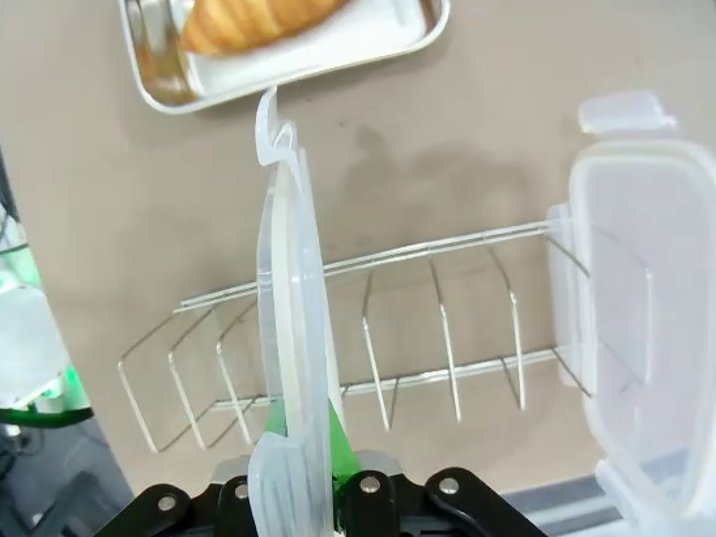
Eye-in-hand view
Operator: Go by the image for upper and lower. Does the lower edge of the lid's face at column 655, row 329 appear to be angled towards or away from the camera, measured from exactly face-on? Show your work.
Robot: Normal (right, down, forward): [-0.98, 0.21, 0.03]
Result: Away.
